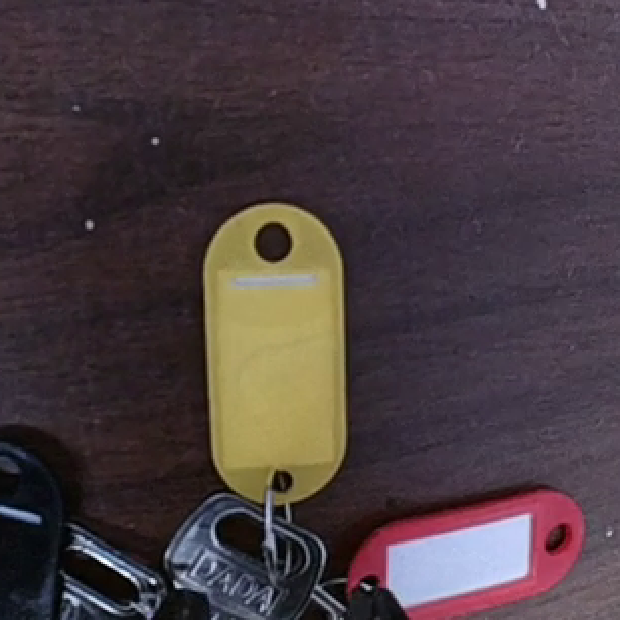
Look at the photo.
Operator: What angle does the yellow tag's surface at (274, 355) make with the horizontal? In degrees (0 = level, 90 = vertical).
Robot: 2°
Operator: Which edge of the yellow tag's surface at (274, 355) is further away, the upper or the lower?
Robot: lower
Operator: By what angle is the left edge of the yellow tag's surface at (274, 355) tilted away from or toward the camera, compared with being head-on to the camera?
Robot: toward by 7°
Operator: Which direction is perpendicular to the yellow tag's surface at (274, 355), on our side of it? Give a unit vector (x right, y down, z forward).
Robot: [0.17, 0.08, -0.98]
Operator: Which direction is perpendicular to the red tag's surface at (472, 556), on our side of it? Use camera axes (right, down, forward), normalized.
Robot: [0.24, 0.06, -0.97]
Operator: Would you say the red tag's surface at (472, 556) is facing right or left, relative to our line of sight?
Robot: right
